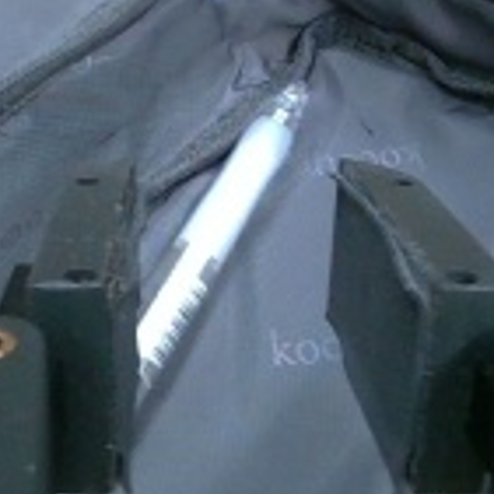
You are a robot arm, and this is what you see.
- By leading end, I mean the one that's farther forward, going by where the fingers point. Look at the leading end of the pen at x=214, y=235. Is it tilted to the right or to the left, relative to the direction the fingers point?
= Right
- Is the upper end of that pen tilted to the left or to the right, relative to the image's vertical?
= Right
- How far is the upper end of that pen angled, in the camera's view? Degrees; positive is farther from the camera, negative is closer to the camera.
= 27
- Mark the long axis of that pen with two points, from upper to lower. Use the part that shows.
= x=299, y=80 and x=127, y=393
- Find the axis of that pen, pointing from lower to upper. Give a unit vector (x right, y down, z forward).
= [0.42, -0.80, 0.43]
